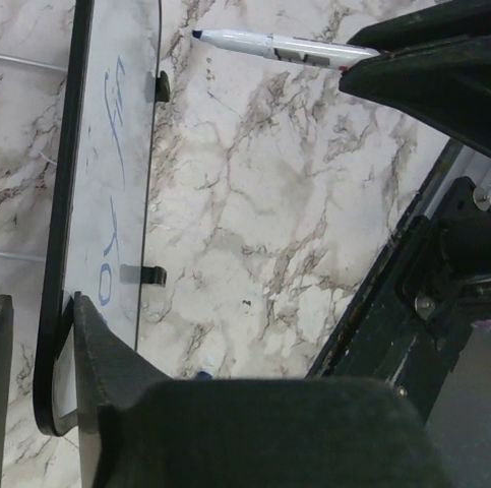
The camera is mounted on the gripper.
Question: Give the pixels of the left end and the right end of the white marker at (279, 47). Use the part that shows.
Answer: (193, 33) and (375, 63)

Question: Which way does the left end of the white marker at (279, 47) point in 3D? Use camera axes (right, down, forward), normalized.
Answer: (-0.93, -0.19, -0.30)

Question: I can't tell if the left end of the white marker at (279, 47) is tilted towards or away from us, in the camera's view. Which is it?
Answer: towards

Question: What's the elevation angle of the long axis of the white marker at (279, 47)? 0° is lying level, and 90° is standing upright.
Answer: 22 degrees

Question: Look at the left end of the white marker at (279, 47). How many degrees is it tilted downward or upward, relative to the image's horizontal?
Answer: 9 degrees up

